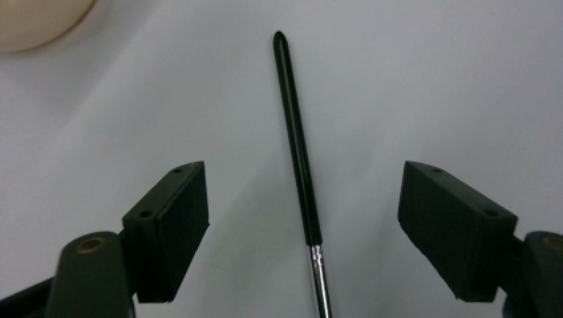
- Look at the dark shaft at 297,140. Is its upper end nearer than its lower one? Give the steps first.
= Ends: upper 278,32; lower 315,245
Axis, lower to upper (right, down, forward): x=-0.17, y=-0.98, z=0.08
Result: No.
